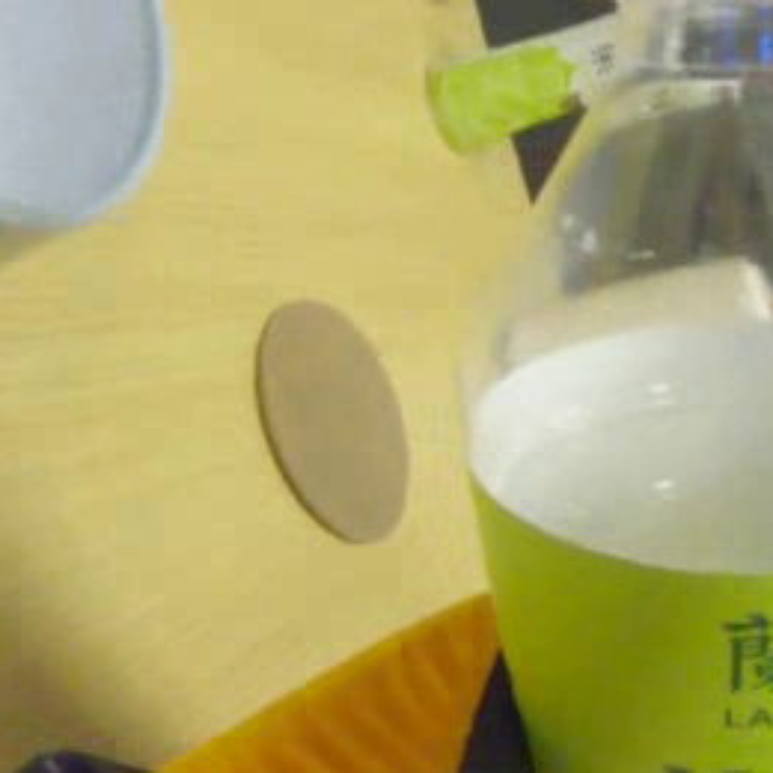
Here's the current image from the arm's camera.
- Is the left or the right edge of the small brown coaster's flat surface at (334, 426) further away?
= Right.
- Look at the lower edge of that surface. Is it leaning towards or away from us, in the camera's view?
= Towards.
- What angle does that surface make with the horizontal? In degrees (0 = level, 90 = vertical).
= 2°.
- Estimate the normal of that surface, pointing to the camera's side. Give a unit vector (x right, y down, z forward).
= (0.88, -0.25, -0.40)
